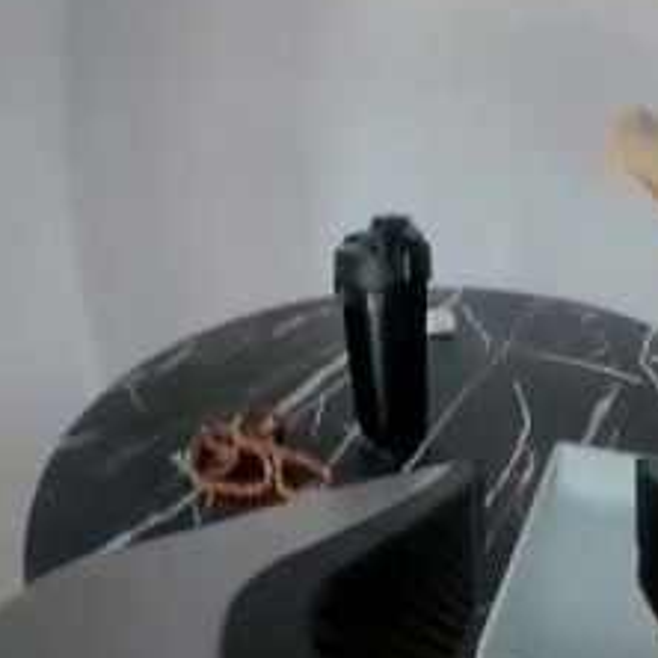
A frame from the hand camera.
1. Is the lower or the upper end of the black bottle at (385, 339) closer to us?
Upper
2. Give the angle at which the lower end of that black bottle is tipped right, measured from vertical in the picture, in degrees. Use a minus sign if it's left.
2
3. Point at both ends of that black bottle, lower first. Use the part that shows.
(392, 467) and (384, 214)
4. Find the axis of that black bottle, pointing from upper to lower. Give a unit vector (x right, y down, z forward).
(0.07, 0.89, 0.45)
